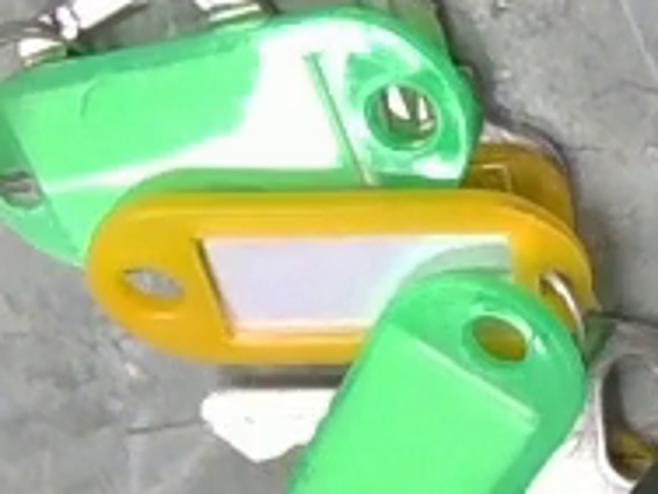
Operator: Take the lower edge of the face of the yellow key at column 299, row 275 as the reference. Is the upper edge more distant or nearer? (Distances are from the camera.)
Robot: nearer
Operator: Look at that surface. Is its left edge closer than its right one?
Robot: no
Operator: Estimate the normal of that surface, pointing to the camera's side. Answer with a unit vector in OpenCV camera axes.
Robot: [-0.23, 0.65, -0.72]
